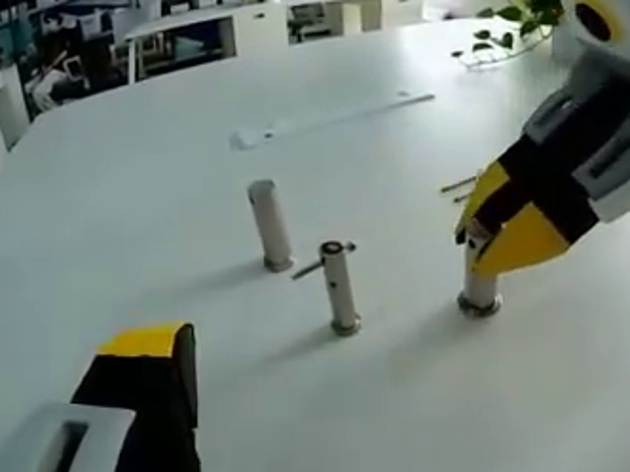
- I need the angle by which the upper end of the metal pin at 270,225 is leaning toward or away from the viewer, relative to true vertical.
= Away by 1 degree
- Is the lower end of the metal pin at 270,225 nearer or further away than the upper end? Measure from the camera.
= Further away
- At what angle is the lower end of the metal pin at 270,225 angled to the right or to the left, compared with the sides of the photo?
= Right by 14 degrees
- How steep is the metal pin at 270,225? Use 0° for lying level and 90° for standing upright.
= 88 degrees
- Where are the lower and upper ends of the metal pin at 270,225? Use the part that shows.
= 282,270 and 259,180
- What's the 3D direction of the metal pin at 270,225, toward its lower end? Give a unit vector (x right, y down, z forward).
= x=0.15, y=0.80, z=0.58
